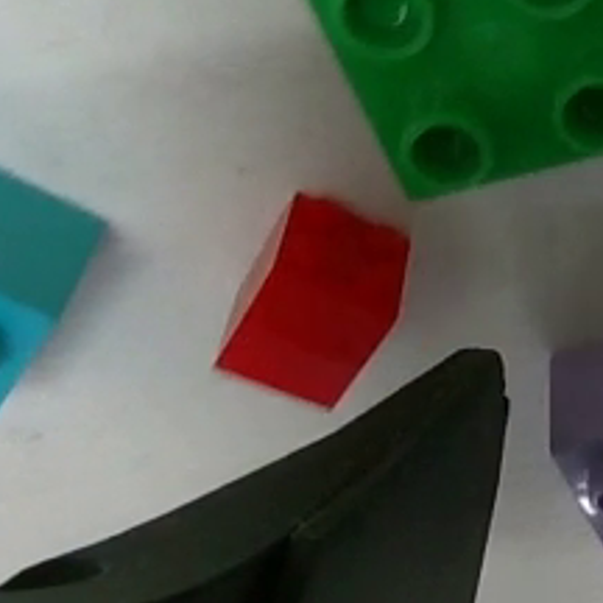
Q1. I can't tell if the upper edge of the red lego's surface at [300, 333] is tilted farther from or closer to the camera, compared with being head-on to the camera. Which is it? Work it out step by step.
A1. Normal (right, down, forward): (-0.16, 0.64, -0.75)
Result: closer

